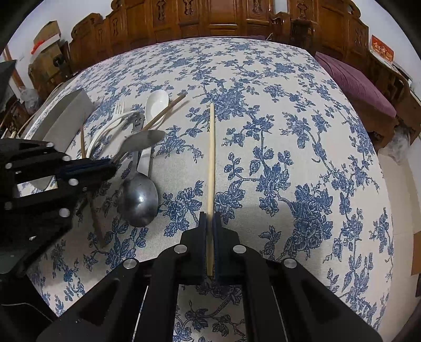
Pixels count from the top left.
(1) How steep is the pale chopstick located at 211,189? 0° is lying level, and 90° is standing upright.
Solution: 1 deg
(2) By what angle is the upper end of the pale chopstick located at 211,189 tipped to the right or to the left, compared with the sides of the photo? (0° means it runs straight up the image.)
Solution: Right by 1 deg
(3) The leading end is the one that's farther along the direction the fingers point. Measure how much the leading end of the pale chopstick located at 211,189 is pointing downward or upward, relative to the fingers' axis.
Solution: Up by 45 deg
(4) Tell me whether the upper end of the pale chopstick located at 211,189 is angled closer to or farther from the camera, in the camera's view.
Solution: Farther
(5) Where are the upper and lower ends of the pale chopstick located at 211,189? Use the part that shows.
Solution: 212,103 and 209,276
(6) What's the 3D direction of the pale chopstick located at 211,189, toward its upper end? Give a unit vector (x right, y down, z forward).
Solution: [0.02, -0.84, 0.54]
